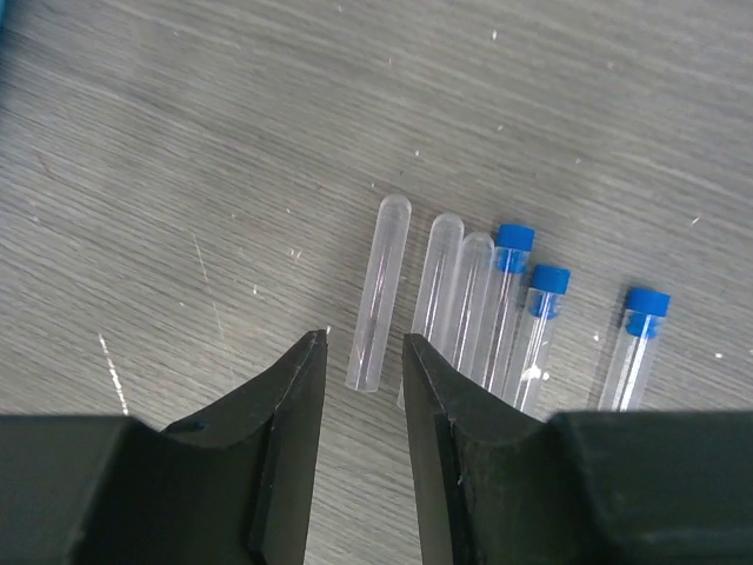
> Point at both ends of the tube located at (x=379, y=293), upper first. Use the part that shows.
(x=397, y=195) and (x=361, y=391)
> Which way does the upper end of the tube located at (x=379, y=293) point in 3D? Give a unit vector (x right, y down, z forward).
[0.18, -0.98, -0.07]
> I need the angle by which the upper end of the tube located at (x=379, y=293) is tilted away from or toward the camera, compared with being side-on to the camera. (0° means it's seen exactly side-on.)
5° toward the camera
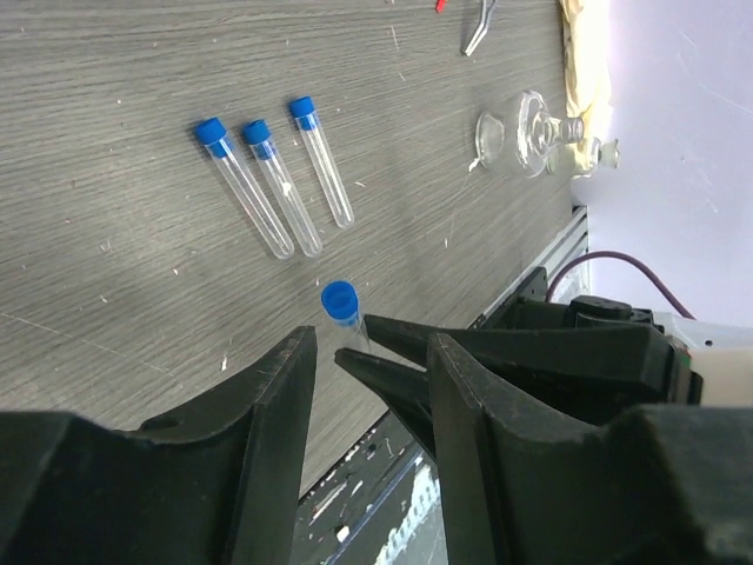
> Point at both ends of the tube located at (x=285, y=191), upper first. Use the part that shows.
(x=251, y=123) and (x=317, y=255)
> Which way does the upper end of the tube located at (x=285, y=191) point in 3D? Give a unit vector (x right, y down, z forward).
[-0.33, -0.76, -0.56]
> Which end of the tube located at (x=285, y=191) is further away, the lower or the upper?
The lower end
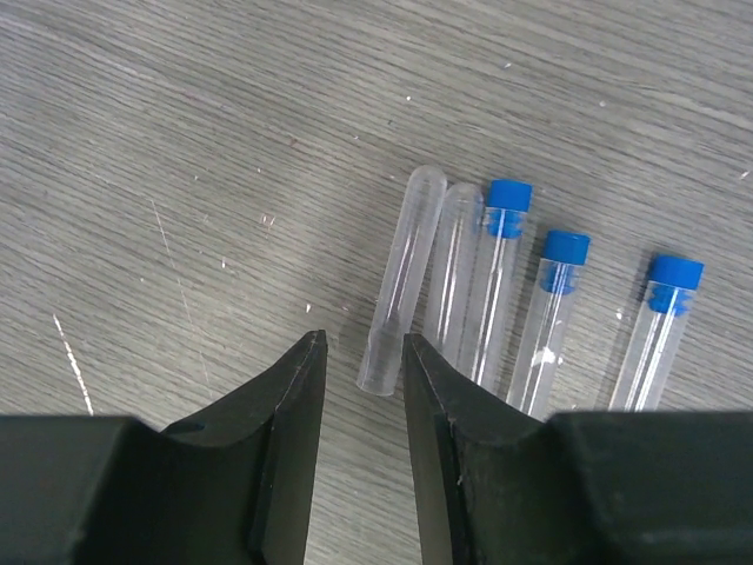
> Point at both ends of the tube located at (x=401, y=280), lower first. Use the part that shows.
(x=370, y=393) and (x=433, y=166)
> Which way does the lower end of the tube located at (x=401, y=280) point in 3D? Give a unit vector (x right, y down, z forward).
[-0.26, 0.96, 0.13]
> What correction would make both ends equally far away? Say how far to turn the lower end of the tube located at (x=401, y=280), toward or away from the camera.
Turn it 7° toward the camera
